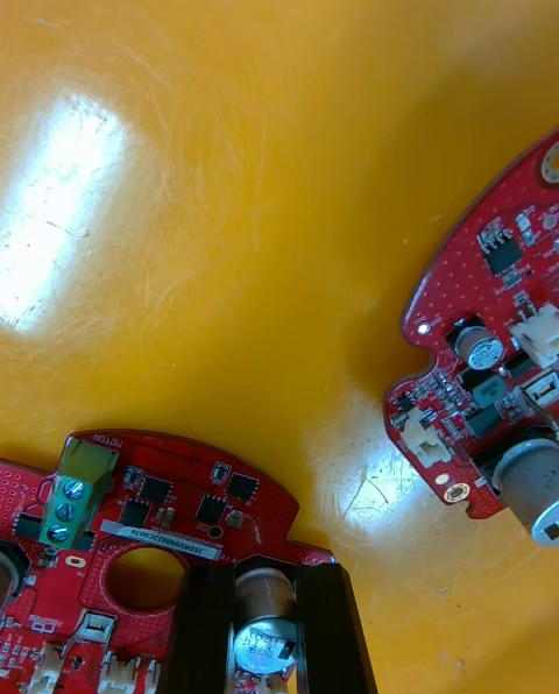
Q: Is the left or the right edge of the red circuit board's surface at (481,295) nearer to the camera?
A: Left.
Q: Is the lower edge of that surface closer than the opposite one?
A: No.
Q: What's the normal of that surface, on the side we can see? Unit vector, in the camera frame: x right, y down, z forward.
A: (0.16, 0.47, -0.87)
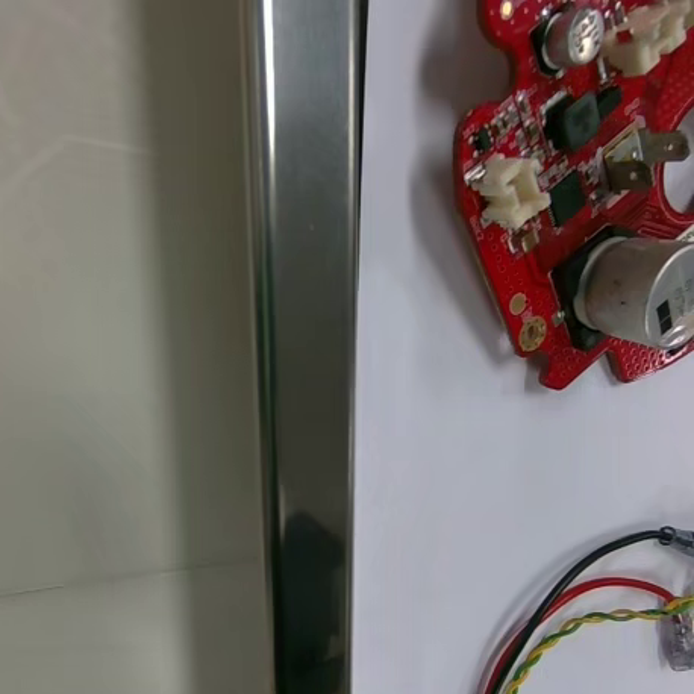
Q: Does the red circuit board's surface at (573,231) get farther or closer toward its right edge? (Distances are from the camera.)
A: Farther.
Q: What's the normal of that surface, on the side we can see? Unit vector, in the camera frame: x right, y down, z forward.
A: (0.38, 0.12, -0.92)
